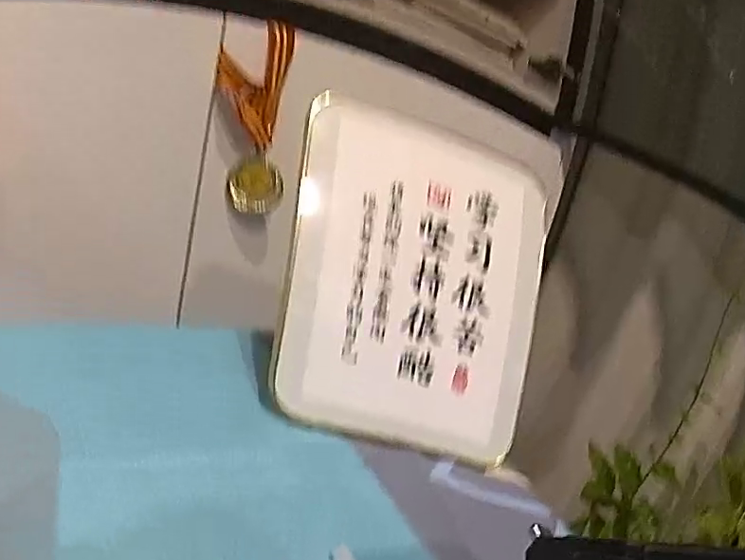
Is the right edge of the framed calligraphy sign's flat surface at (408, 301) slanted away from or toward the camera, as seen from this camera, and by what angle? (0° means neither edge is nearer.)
23 degrees away.

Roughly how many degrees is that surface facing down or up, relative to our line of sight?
5 degrees up.

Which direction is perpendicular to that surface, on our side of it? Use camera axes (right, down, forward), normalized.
x=0.34, y=-0.12, z=-0.93

